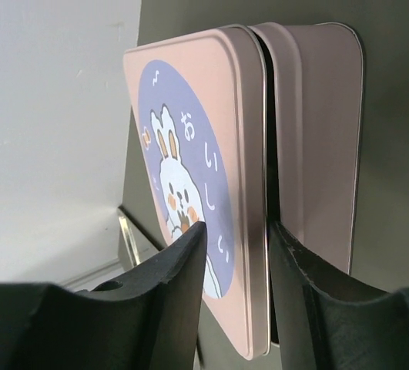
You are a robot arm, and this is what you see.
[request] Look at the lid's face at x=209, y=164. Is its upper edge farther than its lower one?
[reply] No
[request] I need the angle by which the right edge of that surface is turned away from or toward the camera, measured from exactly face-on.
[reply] 66 deg toward the camera
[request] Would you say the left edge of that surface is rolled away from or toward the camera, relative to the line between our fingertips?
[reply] Away from the camera
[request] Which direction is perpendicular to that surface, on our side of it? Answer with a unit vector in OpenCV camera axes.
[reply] x=-0.90, y=0.24, z=-0.36
